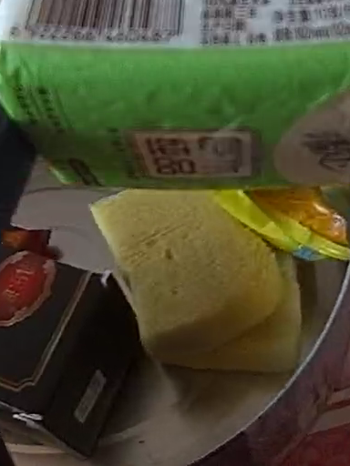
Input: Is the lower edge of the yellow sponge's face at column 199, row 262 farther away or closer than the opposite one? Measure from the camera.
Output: Closer
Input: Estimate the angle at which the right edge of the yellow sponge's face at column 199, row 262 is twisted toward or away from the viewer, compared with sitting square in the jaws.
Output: Toward by 7°
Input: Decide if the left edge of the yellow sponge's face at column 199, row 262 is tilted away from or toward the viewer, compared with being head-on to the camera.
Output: Away
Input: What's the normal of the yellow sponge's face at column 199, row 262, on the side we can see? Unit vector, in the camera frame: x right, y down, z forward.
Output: [-0.15, -0.58, -0.80]
